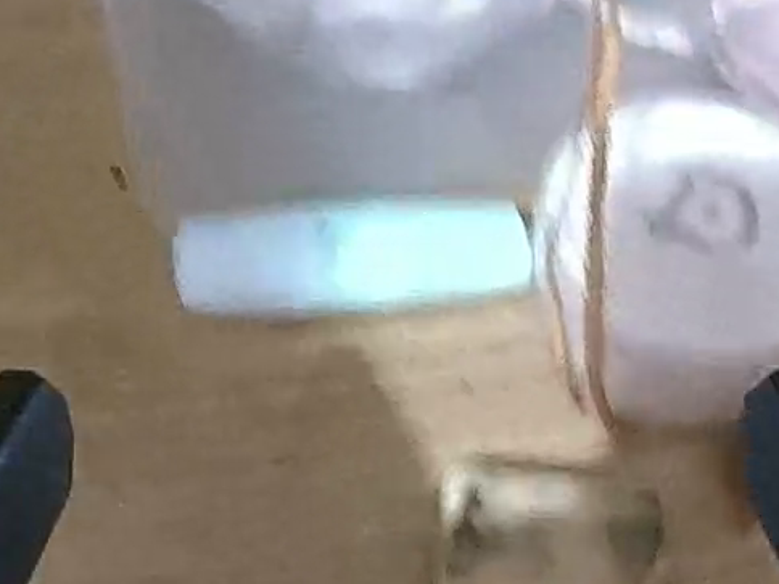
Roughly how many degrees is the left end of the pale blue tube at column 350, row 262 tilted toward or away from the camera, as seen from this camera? 8 degrees toward the camera.
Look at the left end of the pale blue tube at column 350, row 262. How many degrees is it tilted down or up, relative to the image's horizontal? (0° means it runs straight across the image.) 5 degrees down.
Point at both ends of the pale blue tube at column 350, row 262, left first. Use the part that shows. column 169, row 275 and column 531, row 245
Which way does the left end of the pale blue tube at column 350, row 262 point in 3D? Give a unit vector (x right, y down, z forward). x=-0.98, y=0.09, z=-0.17
